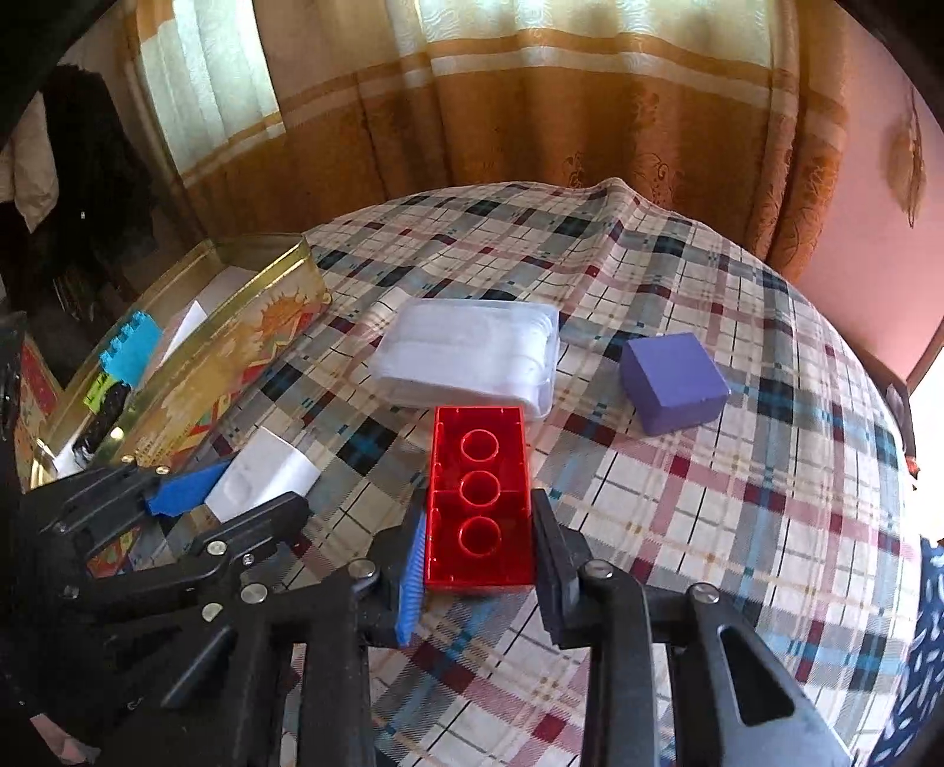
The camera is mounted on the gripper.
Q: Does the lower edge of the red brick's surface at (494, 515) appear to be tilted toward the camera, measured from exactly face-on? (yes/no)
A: Yes
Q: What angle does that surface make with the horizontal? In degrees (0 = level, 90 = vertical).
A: 4 degrees
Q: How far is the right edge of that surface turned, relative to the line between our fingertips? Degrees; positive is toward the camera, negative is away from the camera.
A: 7
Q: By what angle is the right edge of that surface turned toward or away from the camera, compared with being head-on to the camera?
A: 4 degrees toward
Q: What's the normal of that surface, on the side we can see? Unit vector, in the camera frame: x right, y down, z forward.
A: x=-0.12, y=-0.62, z=-0.77
